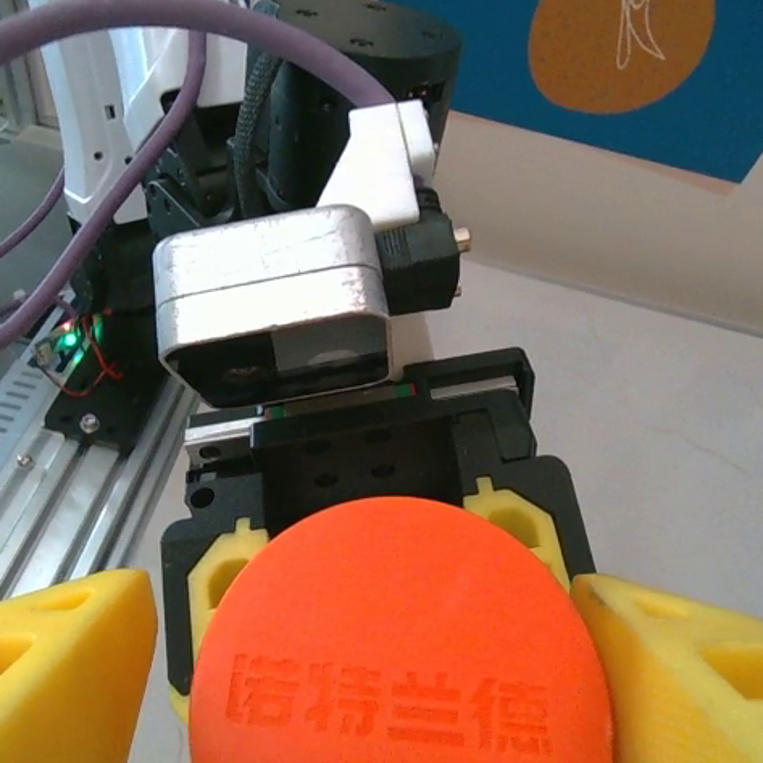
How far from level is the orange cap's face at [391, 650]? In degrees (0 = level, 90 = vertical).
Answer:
16°.
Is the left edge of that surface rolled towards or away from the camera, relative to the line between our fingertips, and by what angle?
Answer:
Away by 3°.
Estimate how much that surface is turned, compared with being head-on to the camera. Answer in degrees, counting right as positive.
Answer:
0
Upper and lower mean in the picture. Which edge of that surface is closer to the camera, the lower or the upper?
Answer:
Lower.
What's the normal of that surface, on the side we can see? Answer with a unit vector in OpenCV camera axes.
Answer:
x=-0.01, y=-0.52, z=-0.86
